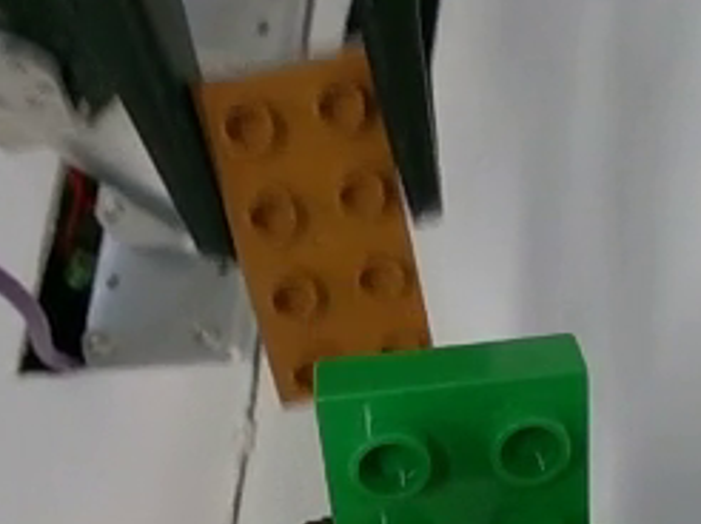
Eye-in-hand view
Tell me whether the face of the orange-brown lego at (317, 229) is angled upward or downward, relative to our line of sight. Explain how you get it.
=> Normal (right, down, forward): (0.08, 0.31, -0.95)
Result: down
